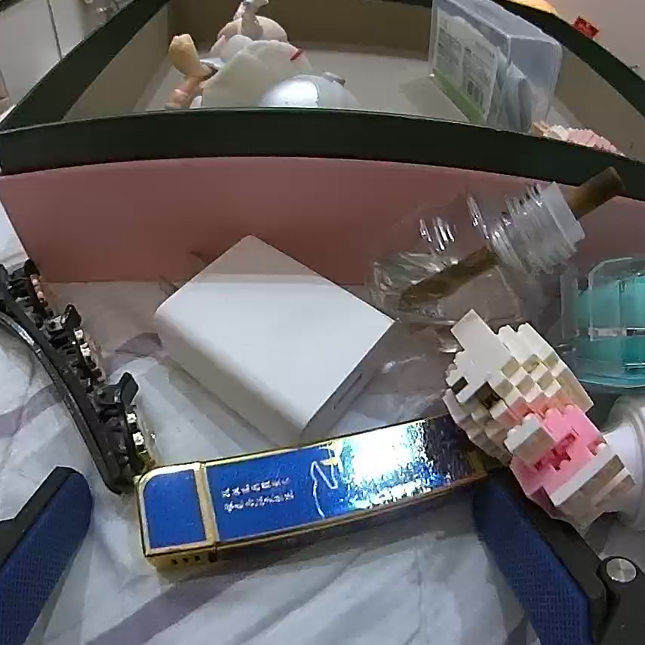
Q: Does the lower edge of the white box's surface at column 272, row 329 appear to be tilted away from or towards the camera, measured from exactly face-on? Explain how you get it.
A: Normal (right, down, forward): (0.06, -0.59, -0.80)
Result: towards the camera
